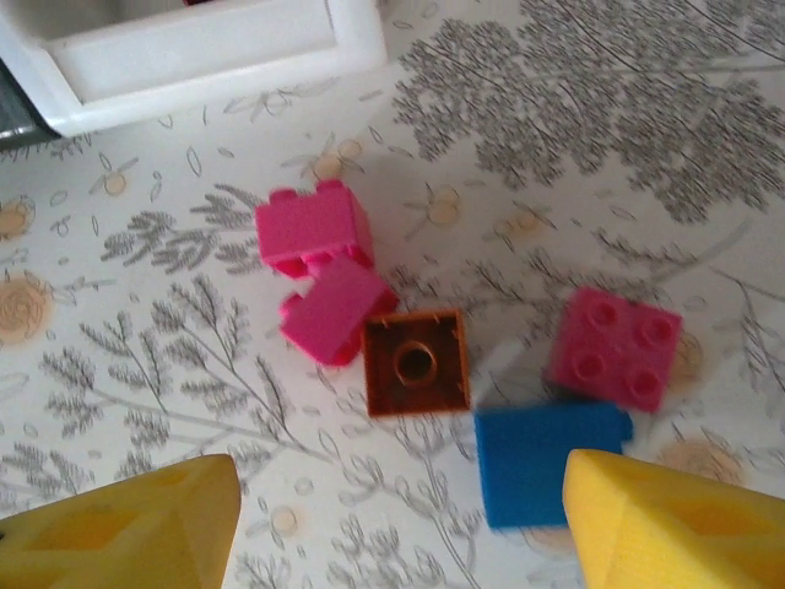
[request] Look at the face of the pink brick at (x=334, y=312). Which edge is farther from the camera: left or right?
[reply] the left edge
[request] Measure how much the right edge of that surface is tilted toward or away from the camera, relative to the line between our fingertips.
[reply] toward the camera by 6 degrees
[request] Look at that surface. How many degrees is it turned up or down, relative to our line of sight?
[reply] up by 6 degrees
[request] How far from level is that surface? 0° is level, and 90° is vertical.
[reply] 1 degree
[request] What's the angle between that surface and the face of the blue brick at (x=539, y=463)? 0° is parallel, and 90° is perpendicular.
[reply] 1 degree
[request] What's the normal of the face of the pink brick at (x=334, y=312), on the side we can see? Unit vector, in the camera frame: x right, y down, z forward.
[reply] [-0.11, -0.13, -0.98]
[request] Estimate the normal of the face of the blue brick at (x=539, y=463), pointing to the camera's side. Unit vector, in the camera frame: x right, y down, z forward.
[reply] [-0.12, -0.14, -0.98]
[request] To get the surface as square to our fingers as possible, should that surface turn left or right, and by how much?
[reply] turn it right by 8 degrees
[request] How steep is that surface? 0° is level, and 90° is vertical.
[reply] 1 degree
